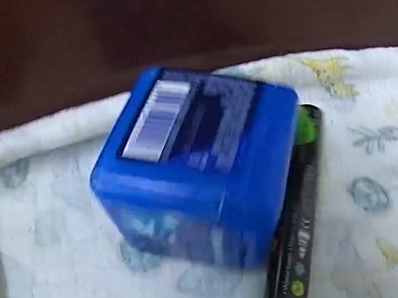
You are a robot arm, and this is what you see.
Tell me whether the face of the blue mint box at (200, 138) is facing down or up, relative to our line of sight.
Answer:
up
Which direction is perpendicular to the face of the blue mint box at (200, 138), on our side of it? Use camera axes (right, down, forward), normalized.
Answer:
(-0.03, -0.57, -0.82)
